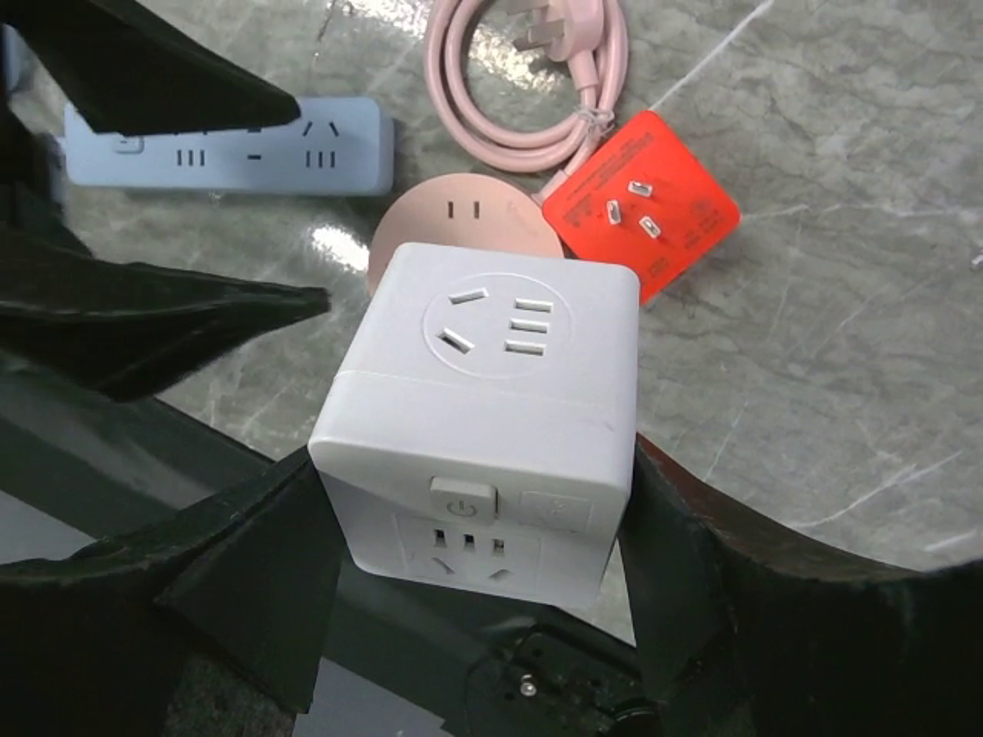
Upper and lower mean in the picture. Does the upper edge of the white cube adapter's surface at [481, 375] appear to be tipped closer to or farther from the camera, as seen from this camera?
farther

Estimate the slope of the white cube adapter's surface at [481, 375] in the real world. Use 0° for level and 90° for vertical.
55 degrees

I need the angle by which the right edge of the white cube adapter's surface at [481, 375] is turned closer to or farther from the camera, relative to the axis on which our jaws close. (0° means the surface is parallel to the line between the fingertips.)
1 degree farther

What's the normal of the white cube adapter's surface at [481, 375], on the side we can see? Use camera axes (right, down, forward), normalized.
x=-0.01, y=-0.63, z=-0.78

